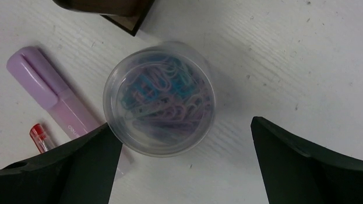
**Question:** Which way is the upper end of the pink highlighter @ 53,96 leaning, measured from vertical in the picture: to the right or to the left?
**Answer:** Left

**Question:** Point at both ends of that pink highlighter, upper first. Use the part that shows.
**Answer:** 16,51 and 86,135

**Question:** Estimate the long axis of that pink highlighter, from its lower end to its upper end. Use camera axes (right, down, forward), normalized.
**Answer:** x=-0.55, y=-0.79, z=-0.26

